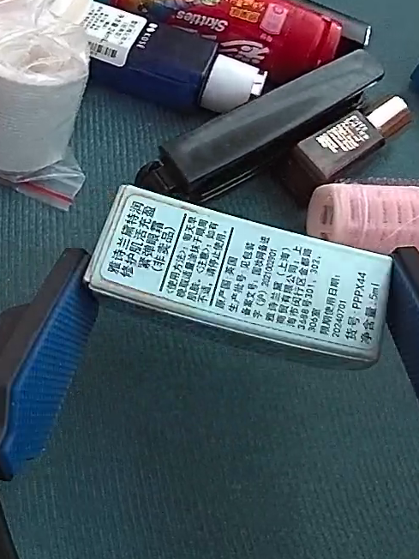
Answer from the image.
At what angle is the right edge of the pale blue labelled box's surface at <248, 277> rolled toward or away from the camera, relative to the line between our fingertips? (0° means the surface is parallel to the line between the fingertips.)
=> away from the camera by 6°
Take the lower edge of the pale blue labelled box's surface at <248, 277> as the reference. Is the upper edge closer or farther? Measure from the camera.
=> farther
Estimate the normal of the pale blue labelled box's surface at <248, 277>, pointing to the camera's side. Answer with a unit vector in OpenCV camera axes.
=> [0.06, -0.28, -0.96]
